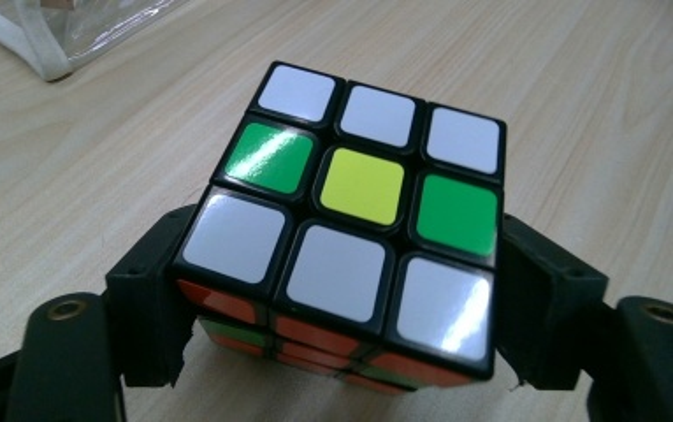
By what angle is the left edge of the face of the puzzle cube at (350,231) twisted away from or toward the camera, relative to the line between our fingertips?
3 degrees toward the camera
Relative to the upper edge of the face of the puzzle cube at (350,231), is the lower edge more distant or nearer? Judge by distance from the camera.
nearer
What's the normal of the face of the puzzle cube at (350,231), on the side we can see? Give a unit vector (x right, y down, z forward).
x=0.15, y=-0.42, z=-0.89
